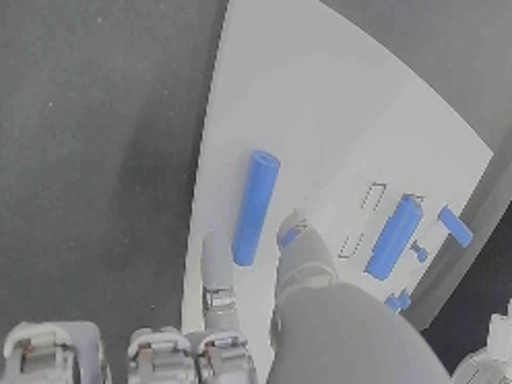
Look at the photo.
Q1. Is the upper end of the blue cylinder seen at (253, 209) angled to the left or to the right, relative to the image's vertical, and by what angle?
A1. Right by 14°.

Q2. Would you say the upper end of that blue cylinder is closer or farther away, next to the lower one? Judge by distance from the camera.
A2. Closer.

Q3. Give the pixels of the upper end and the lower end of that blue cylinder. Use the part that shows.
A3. (268, 152) and (240, 265)

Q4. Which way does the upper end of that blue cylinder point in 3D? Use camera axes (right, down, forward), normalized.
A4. (0.26, -0.85, -0.47)

